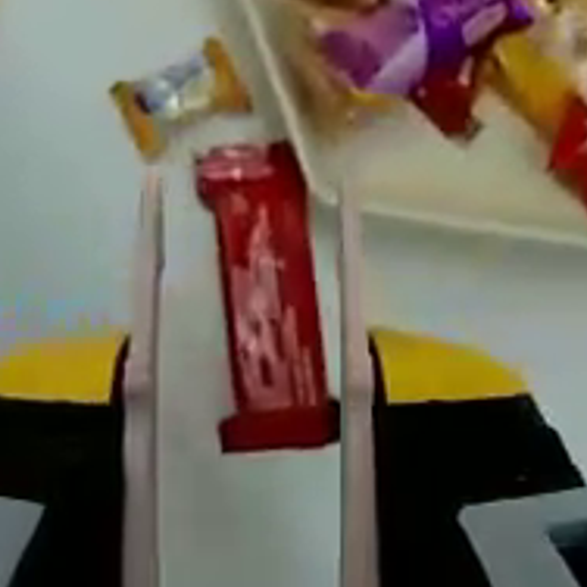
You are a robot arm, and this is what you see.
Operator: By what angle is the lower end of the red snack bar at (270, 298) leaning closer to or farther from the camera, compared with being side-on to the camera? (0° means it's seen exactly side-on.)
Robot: 7° closer.
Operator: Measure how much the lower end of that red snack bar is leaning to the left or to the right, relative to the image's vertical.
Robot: 7° right.
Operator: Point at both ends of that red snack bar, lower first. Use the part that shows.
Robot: (288, 451) and (252, 144)
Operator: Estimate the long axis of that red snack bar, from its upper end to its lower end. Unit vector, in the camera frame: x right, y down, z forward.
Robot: (0.12, 0.99, -0.12)
